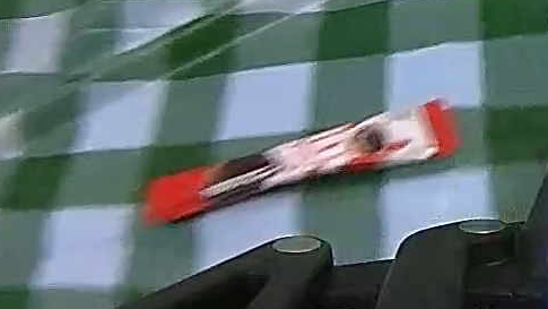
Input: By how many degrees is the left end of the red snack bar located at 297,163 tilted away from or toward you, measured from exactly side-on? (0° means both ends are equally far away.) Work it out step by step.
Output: Ends: left 141,205; right 455,118
Axis, right to left (right, down, forward): (-0.94, 0.27, 0.22)
Result: away by 12°
